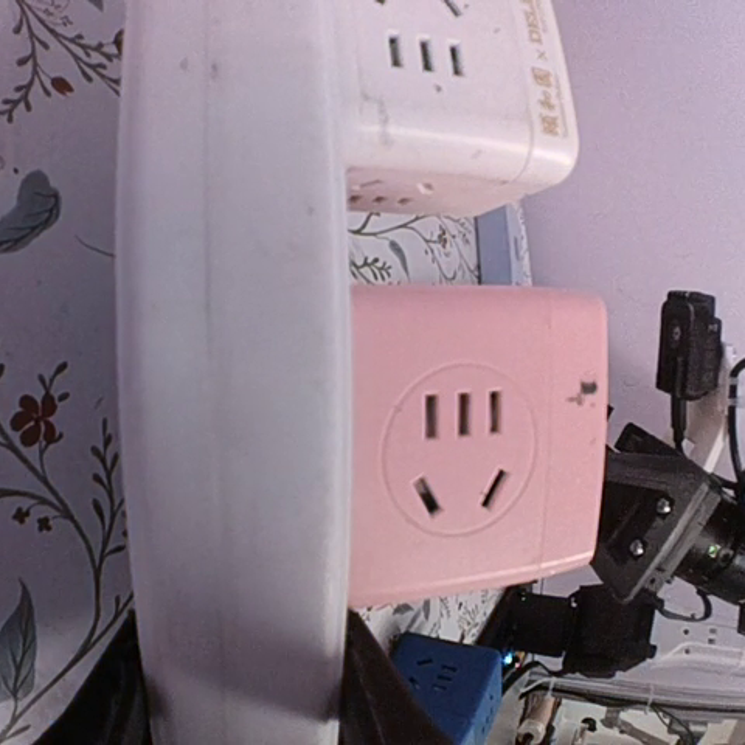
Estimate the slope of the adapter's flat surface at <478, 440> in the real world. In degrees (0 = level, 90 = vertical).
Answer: 43 degrees.
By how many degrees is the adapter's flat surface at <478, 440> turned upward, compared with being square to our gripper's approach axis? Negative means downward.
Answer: 26
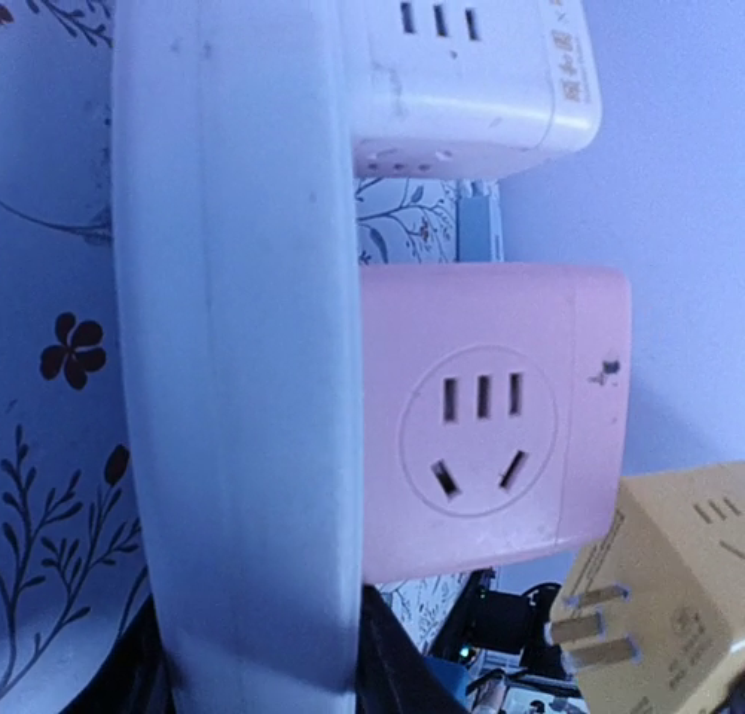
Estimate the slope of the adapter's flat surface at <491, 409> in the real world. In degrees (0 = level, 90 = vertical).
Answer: 50 degrees.
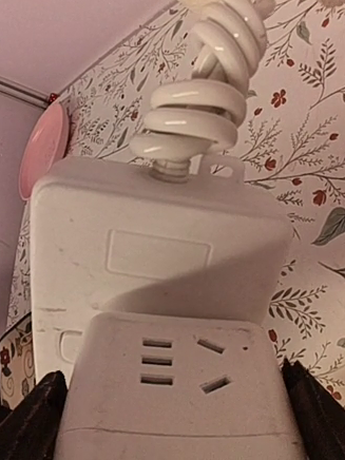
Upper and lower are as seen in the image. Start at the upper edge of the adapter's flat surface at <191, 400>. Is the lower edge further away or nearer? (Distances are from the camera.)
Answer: Nearer.
